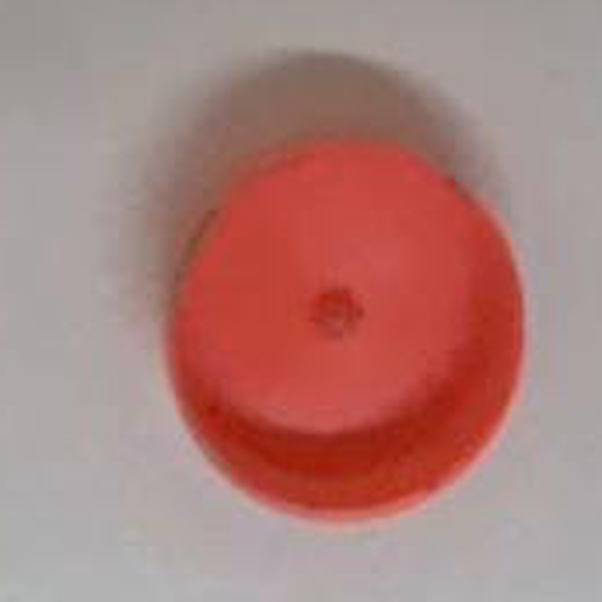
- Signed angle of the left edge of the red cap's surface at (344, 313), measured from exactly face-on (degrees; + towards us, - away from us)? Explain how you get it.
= Normal (right, down, forward): x=0.09, y=0.23, z=-0.97
Result: 7
